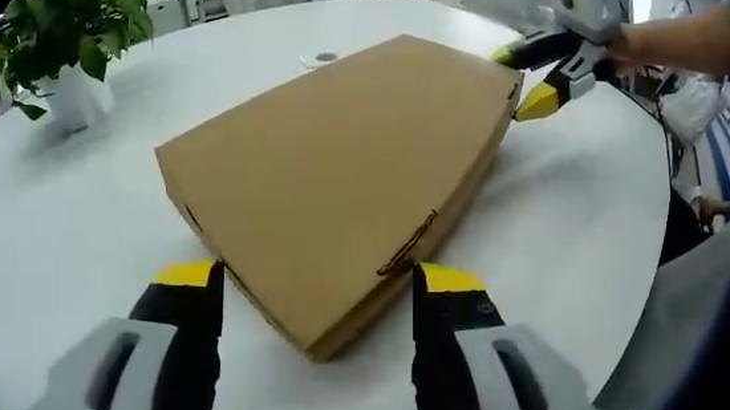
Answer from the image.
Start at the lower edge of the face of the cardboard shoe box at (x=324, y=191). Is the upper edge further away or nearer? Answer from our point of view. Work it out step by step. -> Normal (right, down, forward): x=0.07, y=-0.61, z=-0.79
Result: Further away
